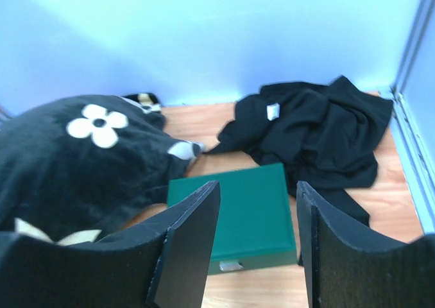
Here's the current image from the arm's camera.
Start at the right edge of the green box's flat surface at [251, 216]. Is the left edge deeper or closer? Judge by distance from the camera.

Deeper.

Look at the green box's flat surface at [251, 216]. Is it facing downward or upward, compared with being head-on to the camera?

Up.

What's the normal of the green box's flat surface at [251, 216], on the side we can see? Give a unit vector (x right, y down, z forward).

x=-0.27, y=-0.57, z=-0.77

